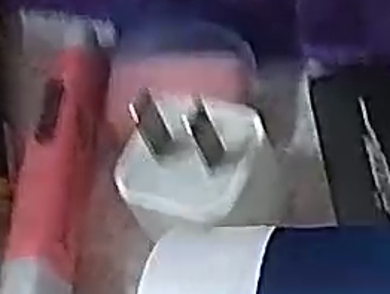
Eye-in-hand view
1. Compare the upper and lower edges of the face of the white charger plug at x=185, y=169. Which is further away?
Upper
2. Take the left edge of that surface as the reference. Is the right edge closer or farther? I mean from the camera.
Closer
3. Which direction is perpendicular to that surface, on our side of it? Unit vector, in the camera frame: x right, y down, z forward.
x=-0.28, y=-0.53, z=-0.80
